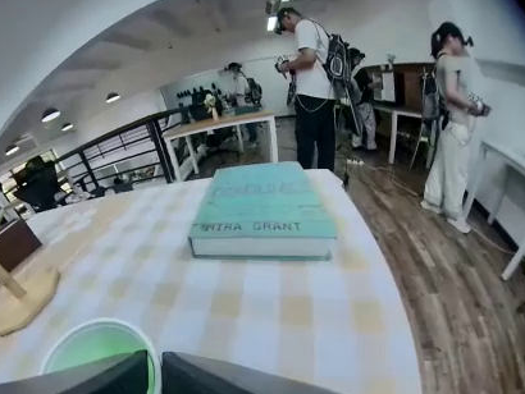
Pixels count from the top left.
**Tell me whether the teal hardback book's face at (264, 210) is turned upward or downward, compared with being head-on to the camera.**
Up.

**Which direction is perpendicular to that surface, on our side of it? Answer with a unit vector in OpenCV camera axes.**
x=-0.02, y=-0.89, z=-0.45

